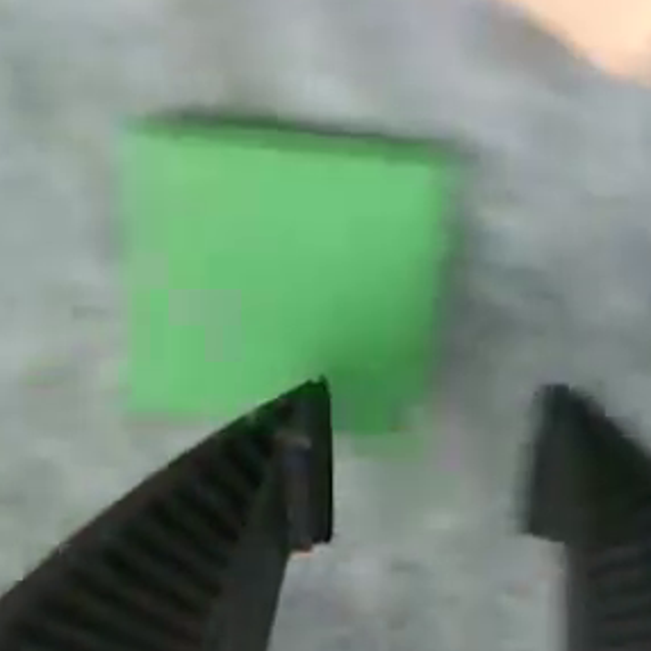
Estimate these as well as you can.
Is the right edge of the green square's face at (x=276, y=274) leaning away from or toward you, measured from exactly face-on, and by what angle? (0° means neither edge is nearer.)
Toward by 6 degrees

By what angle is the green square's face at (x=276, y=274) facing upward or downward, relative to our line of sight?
Down by 24 degrees

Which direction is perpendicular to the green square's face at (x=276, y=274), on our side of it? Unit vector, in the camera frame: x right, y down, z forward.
x=-0.05, y=0.45, z=-0.89

